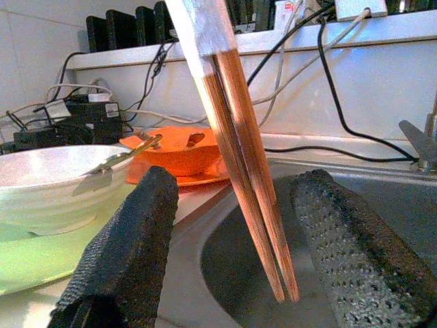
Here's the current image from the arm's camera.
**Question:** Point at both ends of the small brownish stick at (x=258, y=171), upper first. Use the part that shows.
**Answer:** (x=223, y=51) and (x=296, y=301)

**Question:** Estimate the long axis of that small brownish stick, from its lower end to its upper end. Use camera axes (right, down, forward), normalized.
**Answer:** [-0.31, -0.83, -0.46]

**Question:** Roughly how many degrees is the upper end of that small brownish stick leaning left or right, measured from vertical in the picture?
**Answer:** left by 16 deg

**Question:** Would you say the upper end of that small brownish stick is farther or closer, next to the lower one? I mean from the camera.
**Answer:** closer

